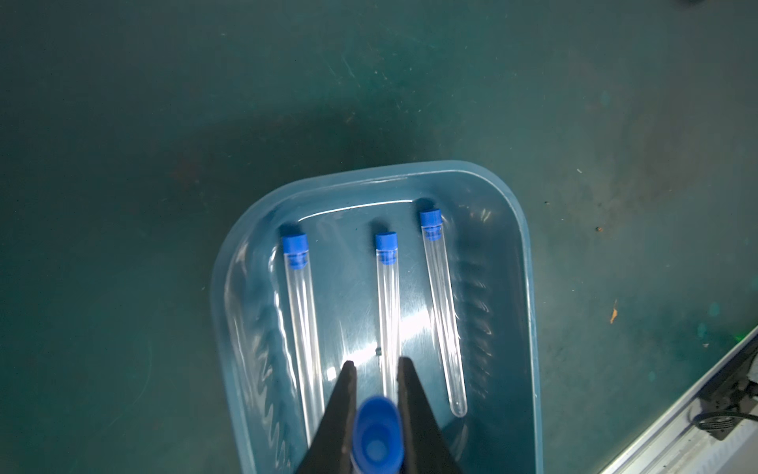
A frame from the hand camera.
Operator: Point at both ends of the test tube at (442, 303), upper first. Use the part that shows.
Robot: (428, 210) and (460, 417)
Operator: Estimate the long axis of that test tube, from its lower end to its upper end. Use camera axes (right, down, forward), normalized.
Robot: x=-0.19, y=-0.96, z=-0.21
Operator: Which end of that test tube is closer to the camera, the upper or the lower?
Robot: upper
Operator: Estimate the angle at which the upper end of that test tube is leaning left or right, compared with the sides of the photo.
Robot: 9 deg left
